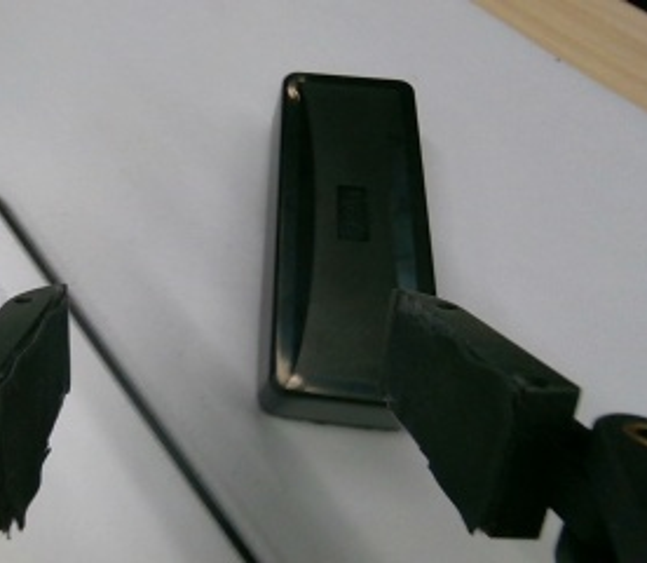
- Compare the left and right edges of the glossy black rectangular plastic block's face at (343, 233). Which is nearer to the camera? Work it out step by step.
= Normal (right, down, forward): [0.24, -0.42, -0.88]
Result: left
